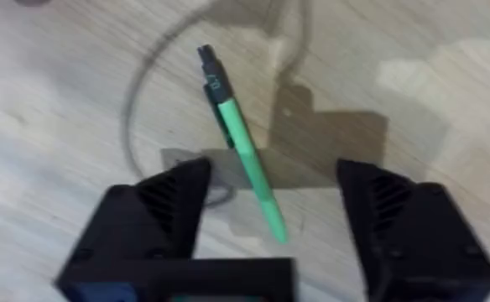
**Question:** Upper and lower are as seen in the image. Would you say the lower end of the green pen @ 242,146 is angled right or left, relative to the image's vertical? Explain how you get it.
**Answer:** Ends: lower 285,242; upper 199,47
Result: right

